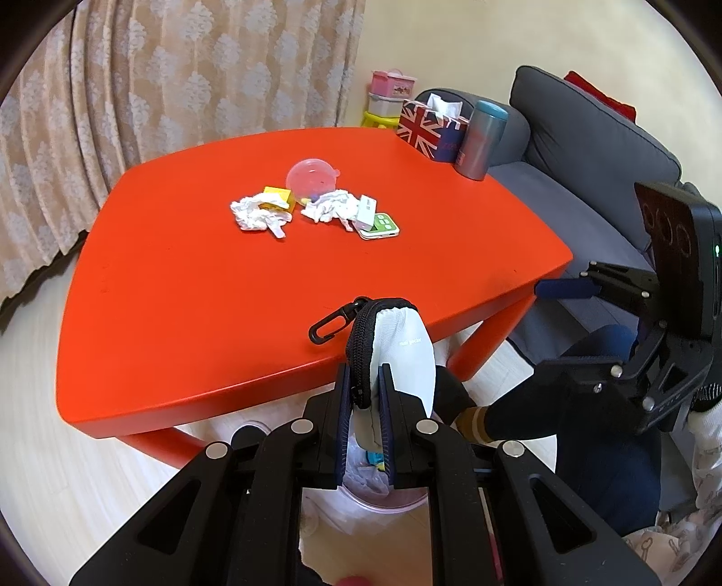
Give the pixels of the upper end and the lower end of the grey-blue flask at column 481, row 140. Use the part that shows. column 494, row 104 and column 466, row 177
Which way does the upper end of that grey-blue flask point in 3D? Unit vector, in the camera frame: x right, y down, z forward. x=0.15, y=-0.64, z=-0.76
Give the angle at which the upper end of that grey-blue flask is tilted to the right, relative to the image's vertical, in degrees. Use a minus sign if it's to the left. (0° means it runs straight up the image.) 21
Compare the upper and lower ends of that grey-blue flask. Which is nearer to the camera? Upper.
